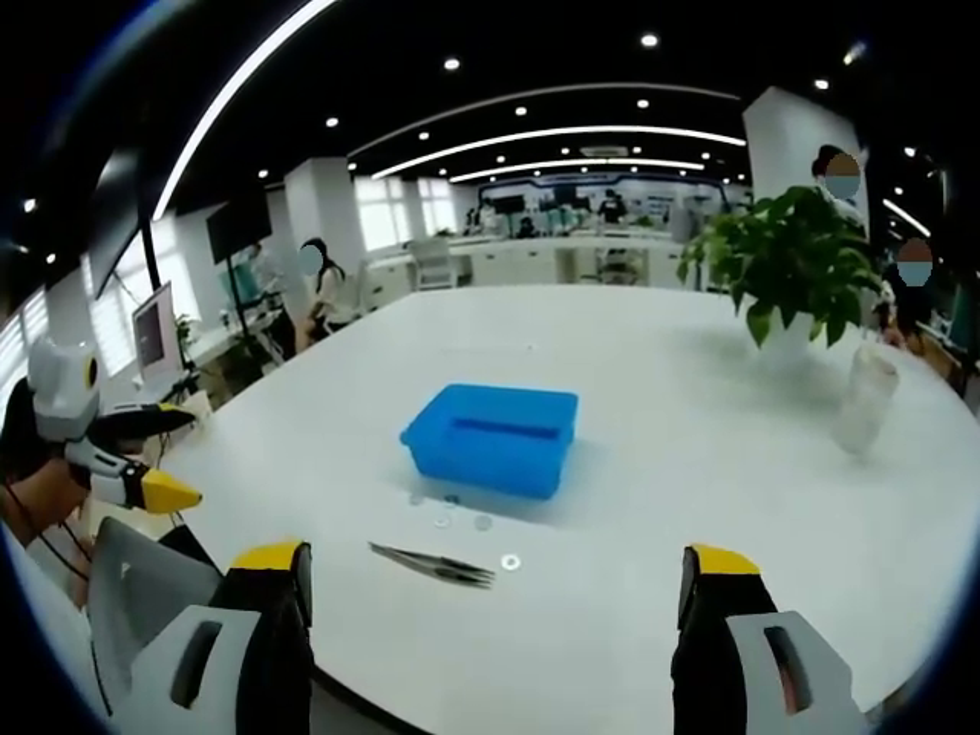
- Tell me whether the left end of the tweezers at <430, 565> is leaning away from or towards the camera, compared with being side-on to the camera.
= away
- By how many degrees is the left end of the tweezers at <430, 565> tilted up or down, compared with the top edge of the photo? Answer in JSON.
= {"direction": "up", "degrees": 16}
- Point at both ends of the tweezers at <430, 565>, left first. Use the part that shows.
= <368, 545> and <493, 580>
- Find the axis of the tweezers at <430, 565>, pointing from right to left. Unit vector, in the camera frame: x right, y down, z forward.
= [-0.95, -0.02, 0.33]
